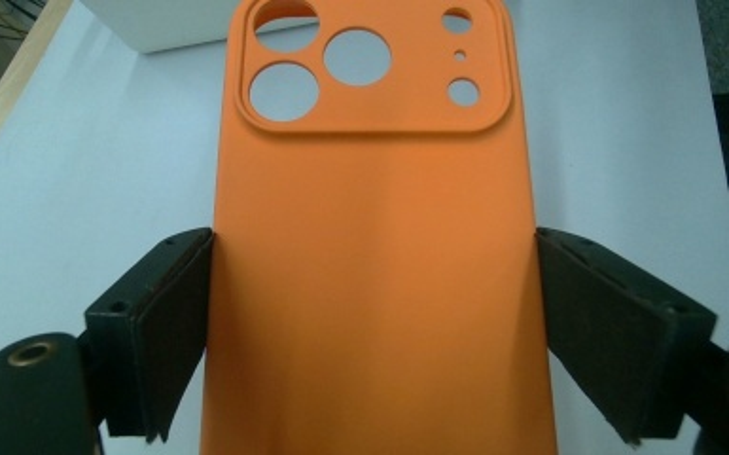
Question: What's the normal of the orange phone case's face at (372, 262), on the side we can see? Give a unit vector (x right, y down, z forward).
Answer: (0.05, -0.21, -0.98)

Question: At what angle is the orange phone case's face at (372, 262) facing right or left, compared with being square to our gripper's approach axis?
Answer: Left by 3°

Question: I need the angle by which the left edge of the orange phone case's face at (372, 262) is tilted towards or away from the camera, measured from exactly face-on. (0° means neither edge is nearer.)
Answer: Towards by 4°

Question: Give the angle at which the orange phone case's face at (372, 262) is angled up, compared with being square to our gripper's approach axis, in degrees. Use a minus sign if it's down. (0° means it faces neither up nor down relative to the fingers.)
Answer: 30

